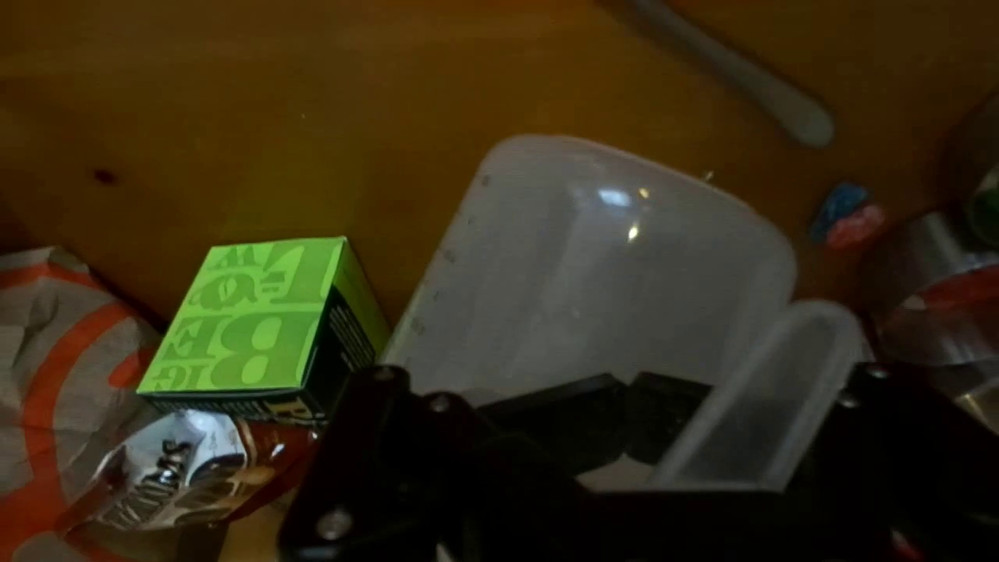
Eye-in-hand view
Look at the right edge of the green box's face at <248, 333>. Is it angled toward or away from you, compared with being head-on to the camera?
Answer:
toward me
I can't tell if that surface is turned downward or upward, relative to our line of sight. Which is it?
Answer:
upward
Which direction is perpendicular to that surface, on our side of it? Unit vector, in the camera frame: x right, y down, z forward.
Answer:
[-0.13, -0.64, -0.76]
